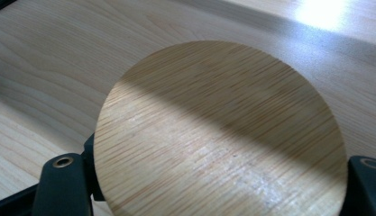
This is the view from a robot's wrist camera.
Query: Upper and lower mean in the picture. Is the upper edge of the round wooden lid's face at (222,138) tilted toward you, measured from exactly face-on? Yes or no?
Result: No.
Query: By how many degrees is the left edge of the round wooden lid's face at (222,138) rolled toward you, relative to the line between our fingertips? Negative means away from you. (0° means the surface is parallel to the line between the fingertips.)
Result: -2
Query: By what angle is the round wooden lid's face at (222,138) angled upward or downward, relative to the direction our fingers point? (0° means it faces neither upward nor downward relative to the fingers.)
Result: Up by 43°.
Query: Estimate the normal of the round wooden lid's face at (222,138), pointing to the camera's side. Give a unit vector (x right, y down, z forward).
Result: (-0.01, -0.43, -0.90)
